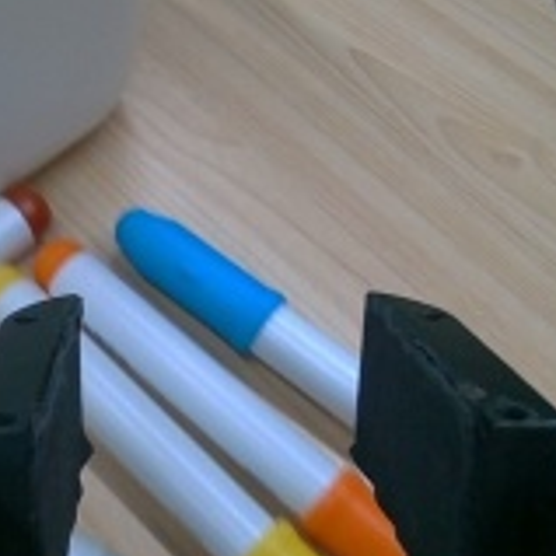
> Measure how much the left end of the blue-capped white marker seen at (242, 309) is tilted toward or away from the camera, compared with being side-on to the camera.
12° away from the camera
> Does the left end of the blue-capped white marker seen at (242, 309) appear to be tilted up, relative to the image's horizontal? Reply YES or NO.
YES
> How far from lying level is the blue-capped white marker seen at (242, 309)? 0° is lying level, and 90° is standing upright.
2°
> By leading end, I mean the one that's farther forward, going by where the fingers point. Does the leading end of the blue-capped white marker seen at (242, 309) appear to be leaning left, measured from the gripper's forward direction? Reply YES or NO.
YES
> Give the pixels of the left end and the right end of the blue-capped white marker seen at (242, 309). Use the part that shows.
(118, 220) and (369, 401)
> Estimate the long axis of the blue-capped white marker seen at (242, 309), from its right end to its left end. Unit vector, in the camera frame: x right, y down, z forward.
x=-0.80, y=-0.56, z=0.19
